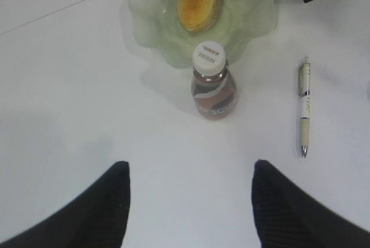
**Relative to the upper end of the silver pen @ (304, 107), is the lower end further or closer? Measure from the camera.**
closer

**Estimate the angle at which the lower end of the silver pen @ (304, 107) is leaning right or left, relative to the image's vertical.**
0 deg

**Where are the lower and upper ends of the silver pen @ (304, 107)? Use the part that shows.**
(304, 158) and (305, 57)

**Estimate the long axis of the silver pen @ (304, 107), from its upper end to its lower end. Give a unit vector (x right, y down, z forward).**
[-0.12, 0.97, -0.22]

